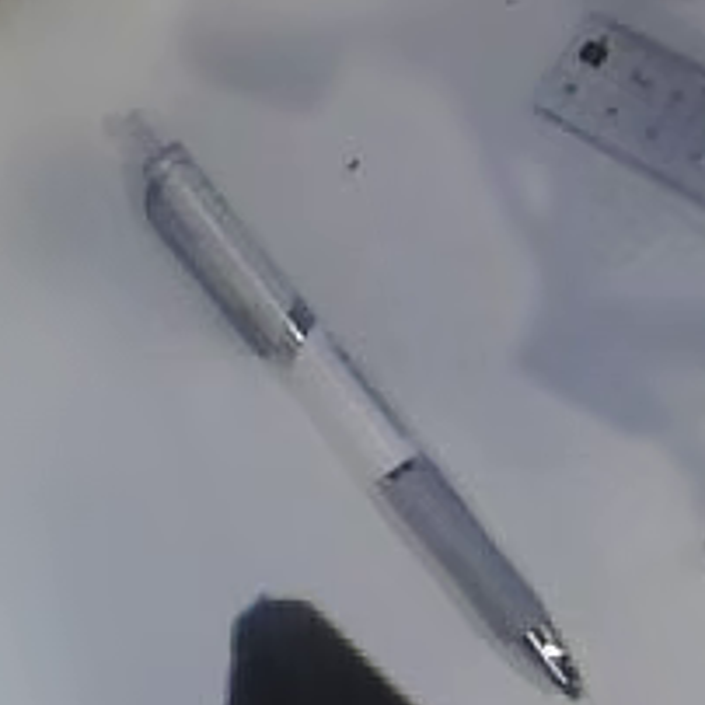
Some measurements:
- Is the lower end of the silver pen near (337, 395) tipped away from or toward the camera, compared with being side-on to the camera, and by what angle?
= toward by 2 degrees
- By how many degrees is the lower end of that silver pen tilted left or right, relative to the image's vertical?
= right by 39 degrees
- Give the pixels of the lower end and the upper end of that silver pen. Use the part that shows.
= (578, 695) and (118, 121)
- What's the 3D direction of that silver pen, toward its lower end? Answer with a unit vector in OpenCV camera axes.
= (0.61, 0.79, -0.05)
